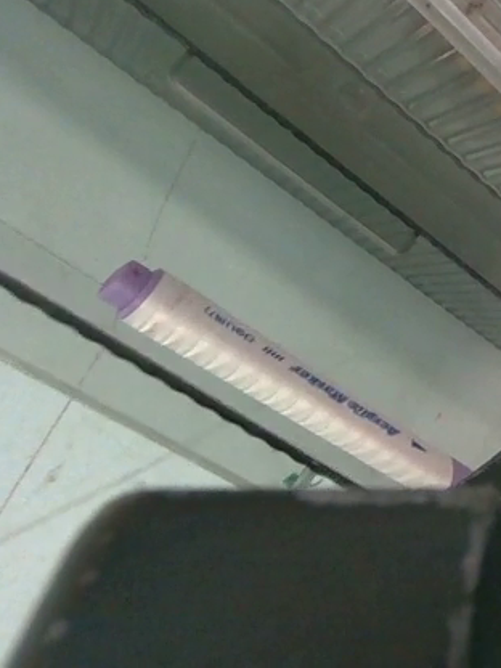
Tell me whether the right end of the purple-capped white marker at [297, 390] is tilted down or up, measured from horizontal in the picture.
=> down
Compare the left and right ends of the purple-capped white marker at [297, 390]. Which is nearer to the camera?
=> left
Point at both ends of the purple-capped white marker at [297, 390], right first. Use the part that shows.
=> [456, 491] and [113, 273]
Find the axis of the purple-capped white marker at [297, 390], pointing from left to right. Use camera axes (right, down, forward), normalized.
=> x=0.77, y=0.58, z=0.25
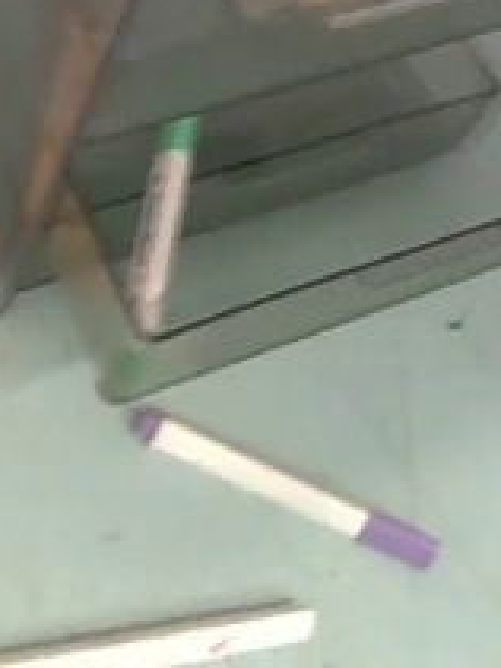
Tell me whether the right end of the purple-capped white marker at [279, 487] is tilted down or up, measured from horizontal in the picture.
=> down
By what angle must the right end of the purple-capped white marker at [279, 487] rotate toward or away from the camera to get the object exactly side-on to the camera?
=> turn it 13° toward the camera
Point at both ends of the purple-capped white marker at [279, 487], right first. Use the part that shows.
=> [436, 559] and [129, 418]
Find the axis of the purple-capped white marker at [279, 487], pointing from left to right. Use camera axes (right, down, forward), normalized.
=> x=0.90, y=0.40, z=0.16
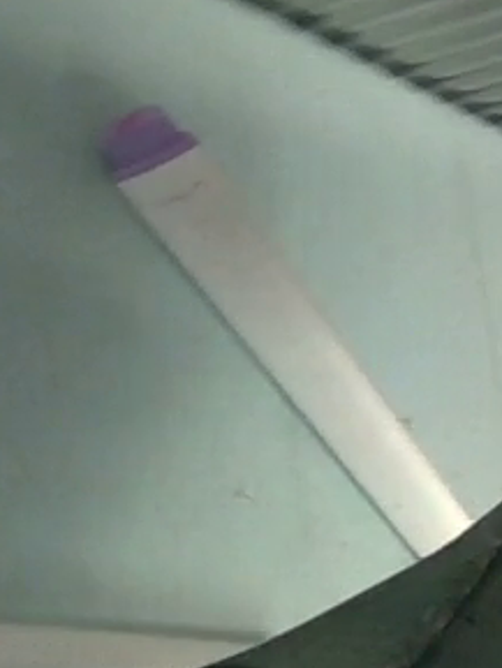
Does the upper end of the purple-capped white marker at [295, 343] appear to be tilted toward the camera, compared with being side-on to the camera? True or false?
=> true
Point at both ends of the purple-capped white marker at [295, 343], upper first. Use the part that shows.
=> [121, 118] and [449, 541]
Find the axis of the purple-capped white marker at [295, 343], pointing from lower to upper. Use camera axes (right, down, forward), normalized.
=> x=-0.55, y=-0.77, z=-0.34
